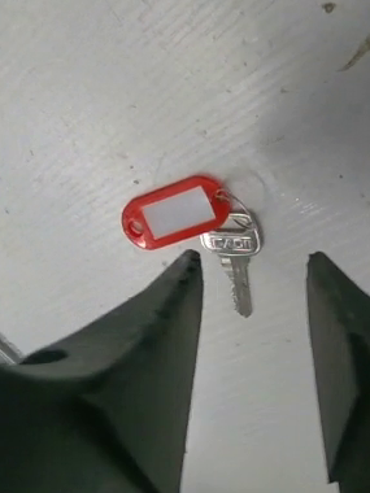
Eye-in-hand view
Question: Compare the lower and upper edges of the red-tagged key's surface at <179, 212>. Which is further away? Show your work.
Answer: Normal (right, down, forward): [-0.36, 0.49, -0.79]
Result: Lower.

